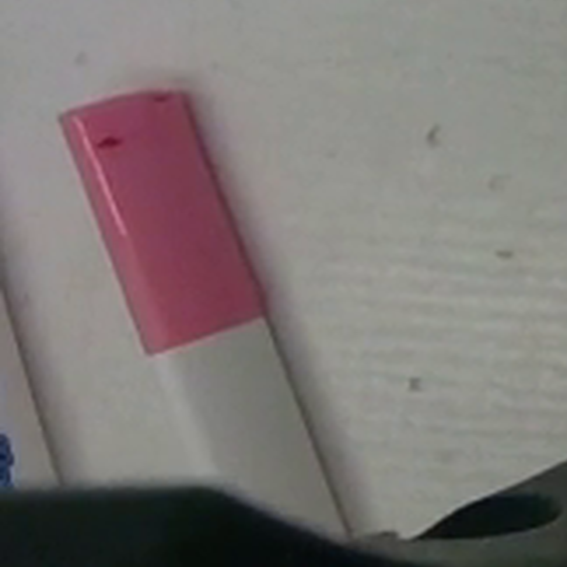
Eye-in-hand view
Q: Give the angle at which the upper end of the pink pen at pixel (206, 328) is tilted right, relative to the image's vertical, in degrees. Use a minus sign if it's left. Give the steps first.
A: Ends: upper (108, 101); lower (302, 548)
Result: -23
